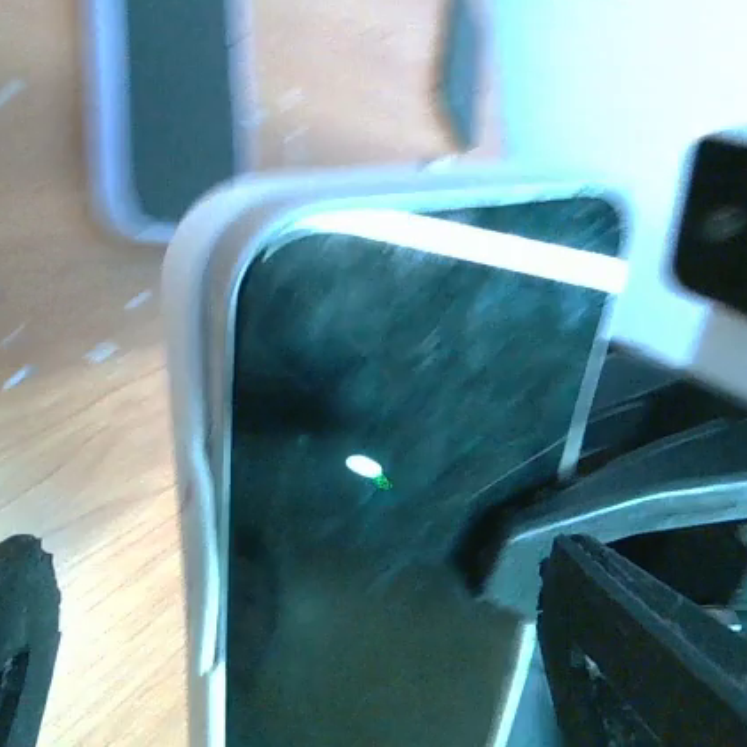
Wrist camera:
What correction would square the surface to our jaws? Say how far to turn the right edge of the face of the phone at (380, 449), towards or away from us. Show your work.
Normal (right, down, forward): (0.47, 0.46, -0.75)
Line between the fingertips: (0.99, -0.01, 0.10)
Result: Turn it 23 deg towards us
